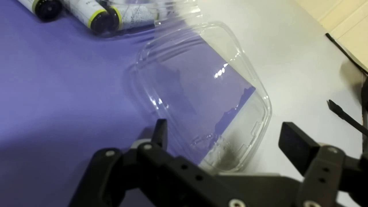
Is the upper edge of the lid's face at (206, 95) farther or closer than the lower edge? farther
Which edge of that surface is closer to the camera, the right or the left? left
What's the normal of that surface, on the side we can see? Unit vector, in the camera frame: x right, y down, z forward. (0.47, -0.55, -0.69)
